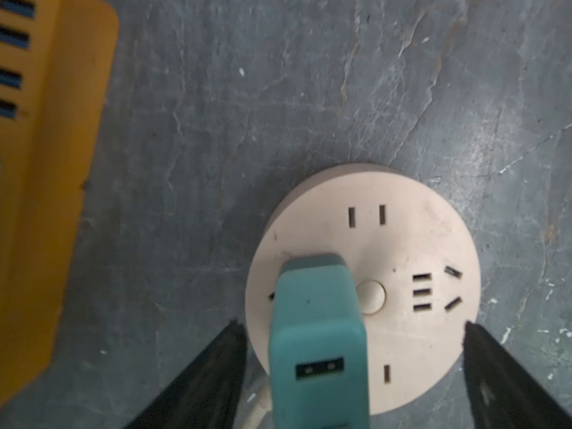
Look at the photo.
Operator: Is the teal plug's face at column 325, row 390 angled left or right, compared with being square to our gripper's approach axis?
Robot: right
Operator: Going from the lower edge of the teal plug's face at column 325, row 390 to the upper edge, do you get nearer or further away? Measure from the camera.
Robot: nearer
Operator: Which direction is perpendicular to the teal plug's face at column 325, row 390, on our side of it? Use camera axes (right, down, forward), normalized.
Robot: (-0.08, 0.18, -0.98)
